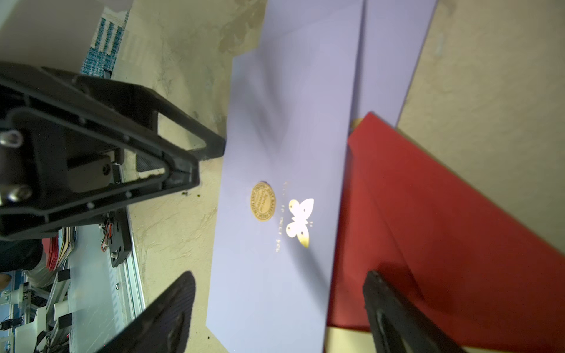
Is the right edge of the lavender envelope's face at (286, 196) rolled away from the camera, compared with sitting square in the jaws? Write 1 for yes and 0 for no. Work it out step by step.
Normal (right, down, forward): [-0.60, -0.04, -0.80]
Line between the fingertips: [1.00, 0.01, 0.01]
Result: 0

